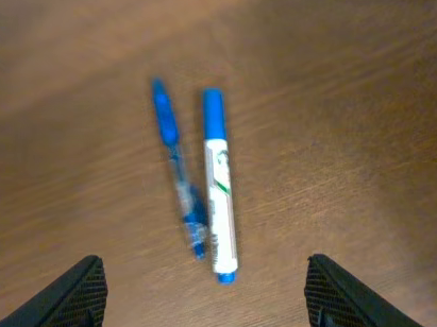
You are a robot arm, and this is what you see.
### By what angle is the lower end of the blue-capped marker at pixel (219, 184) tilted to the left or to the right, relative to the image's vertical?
To the right by 5°

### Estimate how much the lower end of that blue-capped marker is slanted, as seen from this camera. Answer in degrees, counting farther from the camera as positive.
-1

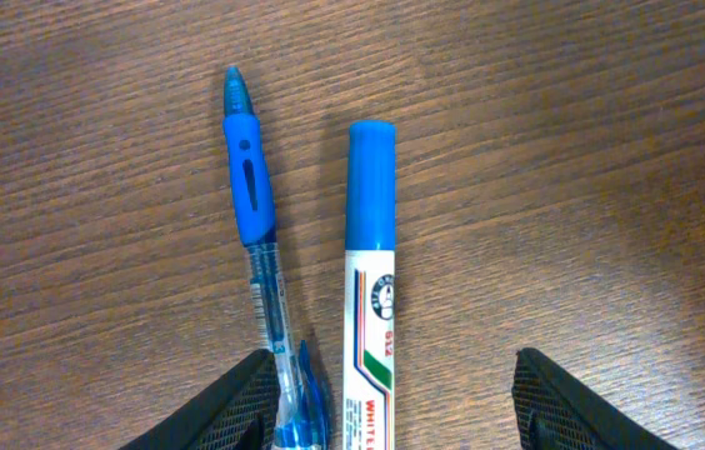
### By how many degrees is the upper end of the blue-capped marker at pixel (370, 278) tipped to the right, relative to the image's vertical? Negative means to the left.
0

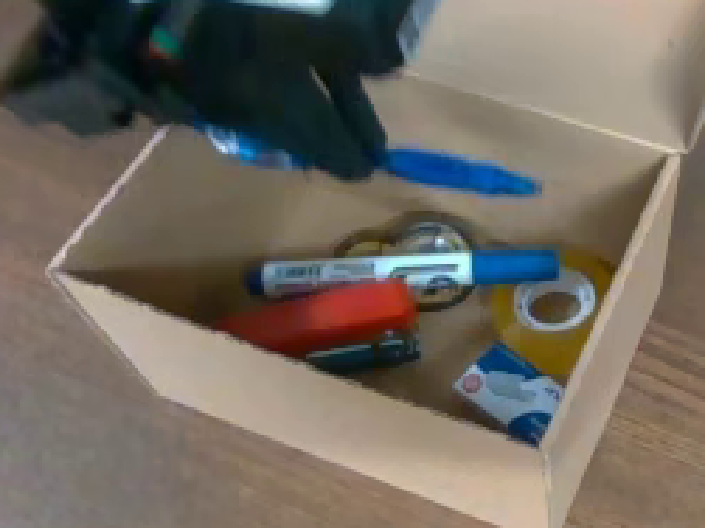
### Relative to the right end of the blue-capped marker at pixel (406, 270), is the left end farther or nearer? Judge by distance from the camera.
Farther

